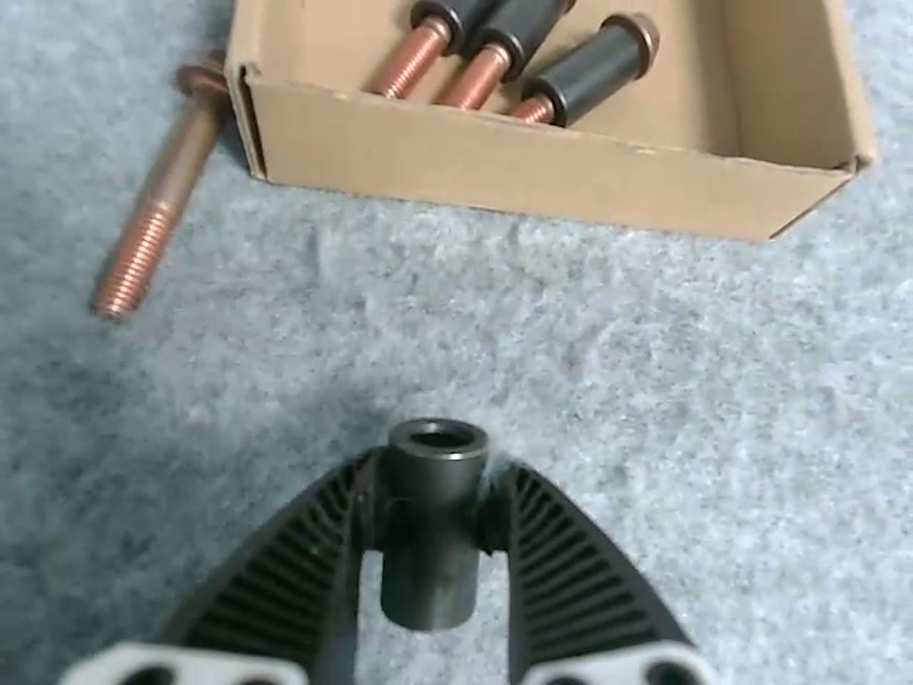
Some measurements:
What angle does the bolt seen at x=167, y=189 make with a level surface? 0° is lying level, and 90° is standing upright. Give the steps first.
Ends: upper x=225, y=58; lower x=109, y=319
Axis, lower to upper (right, down, forward): [0.24, -0.92, 0.31]
Up: [0.16, -0.37, -0.91]
Result: 6 degrees
